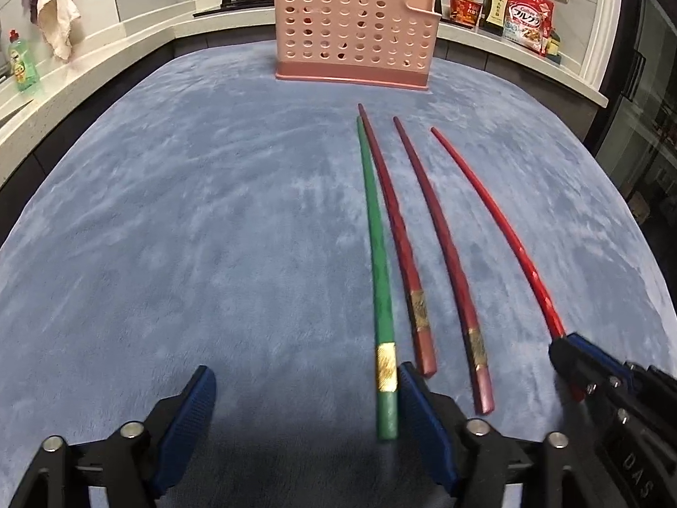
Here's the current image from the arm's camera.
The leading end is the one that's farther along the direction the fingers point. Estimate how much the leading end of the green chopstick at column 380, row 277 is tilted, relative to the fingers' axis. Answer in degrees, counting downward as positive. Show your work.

Ends: upper column 359, row 114; lower column 386, row 440
Axis, lower to upper (right, down, forward): (0.00, -0.79, 0.62)
Fingers: (-0.13, -0.16, 0.98)
Result: -43

